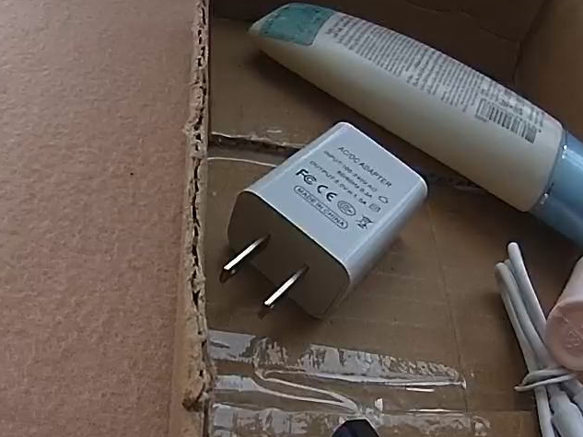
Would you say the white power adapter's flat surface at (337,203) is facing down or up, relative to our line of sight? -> up
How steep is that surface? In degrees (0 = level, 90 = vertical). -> 1 degree
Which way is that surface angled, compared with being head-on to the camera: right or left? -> right
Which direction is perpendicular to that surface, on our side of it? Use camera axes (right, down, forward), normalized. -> x=0.29, y=-0.62, z=-0.73
